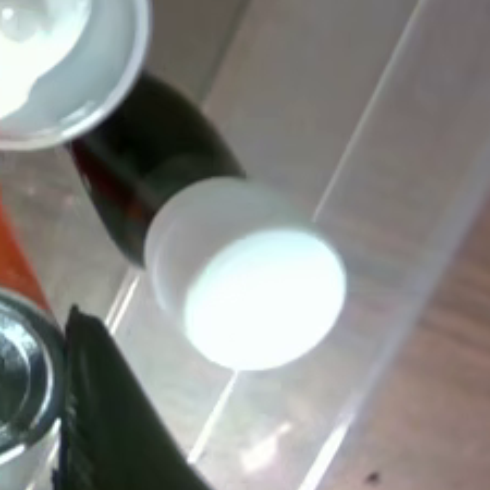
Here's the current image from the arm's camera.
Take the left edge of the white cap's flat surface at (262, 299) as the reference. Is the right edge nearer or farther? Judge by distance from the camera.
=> farther
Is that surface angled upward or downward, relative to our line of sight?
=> down
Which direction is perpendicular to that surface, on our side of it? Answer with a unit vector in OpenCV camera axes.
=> (0.36, 0.38, -0.85)
